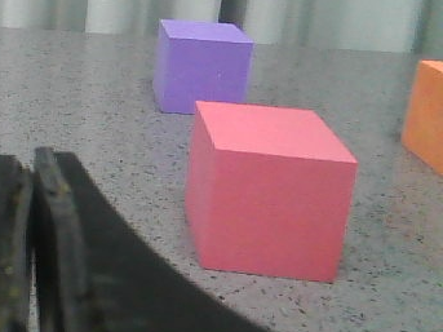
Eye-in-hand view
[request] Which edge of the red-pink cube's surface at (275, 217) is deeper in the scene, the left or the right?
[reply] Right.
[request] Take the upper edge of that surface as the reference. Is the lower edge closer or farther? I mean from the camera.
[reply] Farther.
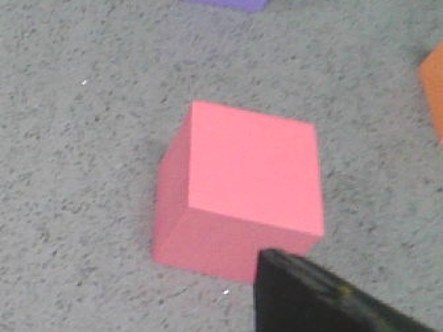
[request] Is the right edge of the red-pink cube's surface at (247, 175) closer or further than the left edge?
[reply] Further.
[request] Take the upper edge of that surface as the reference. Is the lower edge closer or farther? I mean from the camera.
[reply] Closer.
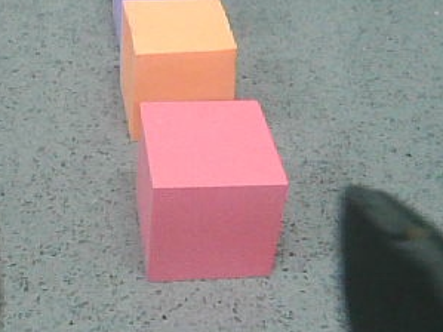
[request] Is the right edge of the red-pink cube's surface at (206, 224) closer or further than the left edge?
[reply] Further.
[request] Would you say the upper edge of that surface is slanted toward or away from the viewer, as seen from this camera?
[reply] Toward.
